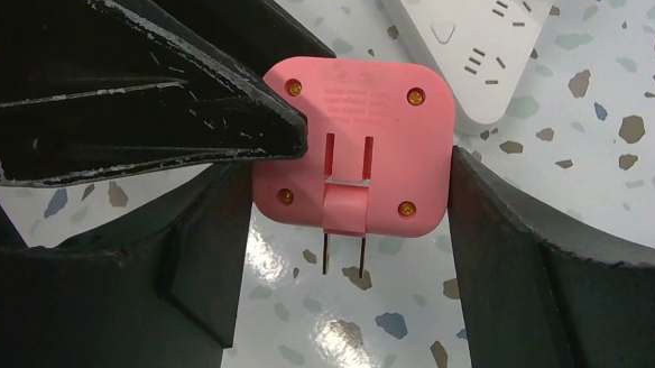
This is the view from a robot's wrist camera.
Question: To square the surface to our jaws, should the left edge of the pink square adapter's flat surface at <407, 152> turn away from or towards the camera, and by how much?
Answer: Turn it 7 deg towards the camera

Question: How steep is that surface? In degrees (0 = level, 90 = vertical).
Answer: 17 deg

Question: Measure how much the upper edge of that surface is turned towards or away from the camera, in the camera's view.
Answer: 4 deg towards the camera

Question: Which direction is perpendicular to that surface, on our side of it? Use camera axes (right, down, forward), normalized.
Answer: [-0.18, 0.14, -0.97]

